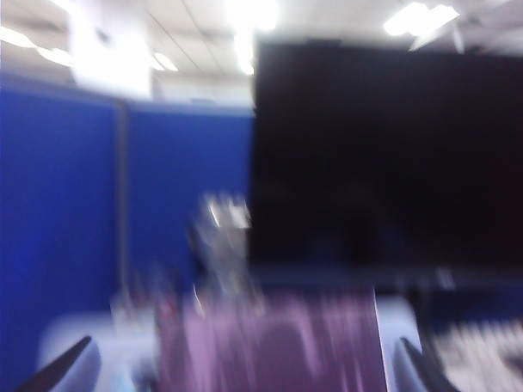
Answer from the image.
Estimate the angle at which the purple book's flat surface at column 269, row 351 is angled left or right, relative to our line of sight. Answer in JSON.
{"direction": "right", "degrees": 10}

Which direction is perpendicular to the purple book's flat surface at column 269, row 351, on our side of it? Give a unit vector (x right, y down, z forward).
[0.16, -0.34, -0.93]

